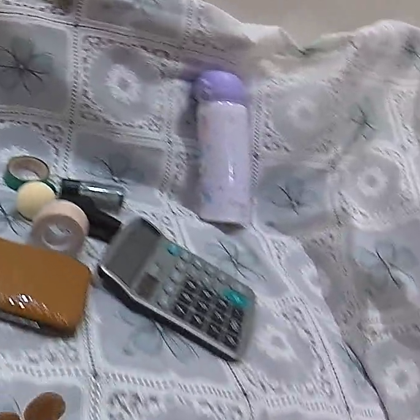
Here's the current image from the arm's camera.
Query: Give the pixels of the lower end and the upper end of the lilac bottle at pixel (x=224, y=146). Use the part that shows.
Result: (x=225, y=223) and (x=219, y=70)
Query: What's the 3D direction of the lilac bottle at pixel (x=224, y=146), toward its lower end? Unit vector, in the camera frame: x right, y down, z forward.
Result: x=-0.04, y=1.00, z=0.03
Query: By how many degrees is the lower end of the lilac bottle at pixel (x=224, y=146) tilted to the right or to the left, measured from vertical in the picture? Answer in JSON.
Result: {"direction": "right", "degrees": 2}
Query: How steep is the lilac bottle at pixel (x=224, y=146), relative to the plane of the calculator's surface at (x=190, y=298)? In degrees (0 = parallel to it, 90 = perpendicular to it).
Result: 56°
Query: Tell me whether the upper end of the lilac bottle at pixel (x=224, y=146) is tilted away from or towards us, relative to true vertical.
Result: Away
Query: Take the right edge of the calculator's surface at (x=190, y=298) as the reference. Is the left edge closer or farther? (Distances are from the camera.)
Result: Closer
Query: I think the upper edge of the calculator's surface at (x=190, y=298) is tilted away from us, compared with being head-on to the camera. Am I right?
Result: Yes
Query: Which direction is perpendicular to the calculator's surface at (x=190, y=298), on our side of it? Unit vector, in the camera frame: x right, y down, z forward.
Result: x=0.44, y=-0.80, z=-0.40
